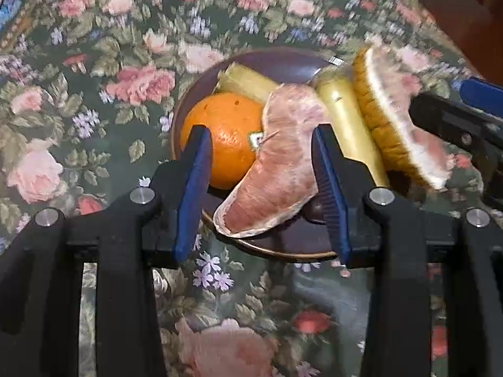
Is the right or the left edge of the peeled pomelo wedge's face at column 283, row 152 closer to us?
Right
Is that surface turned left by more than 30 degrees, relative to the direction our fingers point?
No
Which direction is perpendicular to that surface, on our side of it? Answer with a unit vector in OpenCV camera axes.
(-0.24, 0.00, -0.97)
